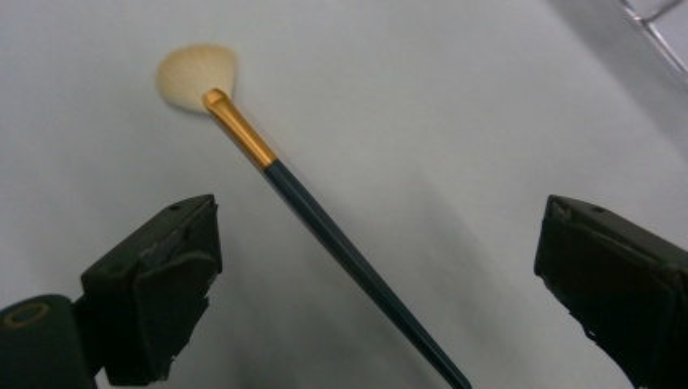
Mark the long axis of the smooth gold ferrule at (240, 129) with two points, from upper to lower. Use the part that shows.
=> (207, 92) and (270, 164)
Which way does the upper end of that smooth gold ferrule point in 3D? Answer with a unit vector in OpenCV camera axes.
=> x=-0.66, y=-0.75, z=0.01
